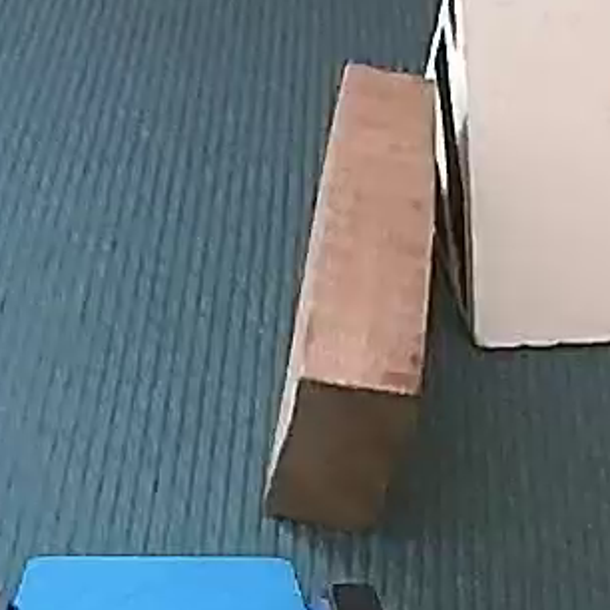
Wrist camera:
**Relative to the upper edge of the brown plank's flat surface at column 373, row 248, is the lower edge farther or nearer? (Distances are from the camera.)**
Nearer

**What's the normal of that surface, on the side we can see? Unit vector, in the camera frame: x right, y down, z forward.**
[0.13, -0.66, -0.74]

